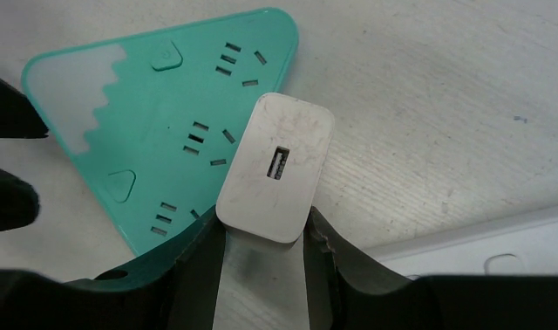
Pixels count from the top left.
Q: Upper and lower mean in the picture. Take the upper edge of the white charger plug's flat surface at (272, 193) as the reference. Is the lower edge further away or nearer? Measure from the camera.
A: nearer
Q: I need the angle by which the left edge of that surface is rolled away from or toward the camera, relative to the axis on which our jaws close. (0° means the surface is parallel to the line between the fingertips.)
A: 2 degrees toward
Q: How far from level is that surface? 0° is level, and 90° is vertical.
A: 15 degrees
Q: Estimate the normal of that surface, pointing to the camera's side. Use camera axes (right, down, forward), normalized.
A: x=0.03, y=-0.32, z=-0.95
